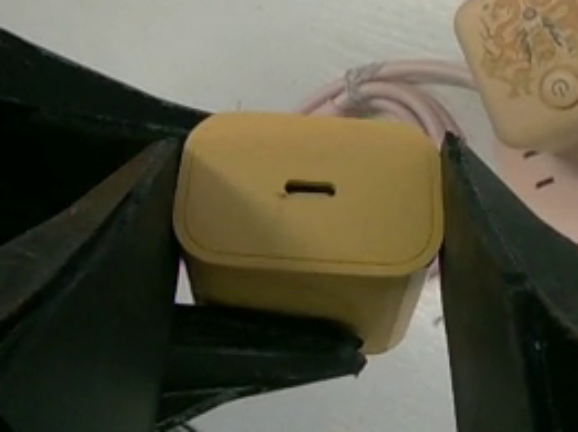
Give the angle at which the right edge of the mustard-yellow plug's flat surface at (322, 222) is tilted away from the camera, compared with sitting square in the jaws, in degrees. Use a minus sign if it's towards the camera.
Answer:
4
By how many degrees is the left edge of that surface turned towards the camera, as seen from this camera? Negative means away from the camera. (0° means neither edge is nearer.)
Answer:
2
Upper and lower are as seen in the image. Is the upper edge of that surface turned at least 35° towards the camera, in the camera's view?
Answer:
No
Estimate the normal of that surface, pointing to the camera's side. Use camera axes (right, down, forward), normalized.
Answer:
(0.00, -0.40, -0.92)
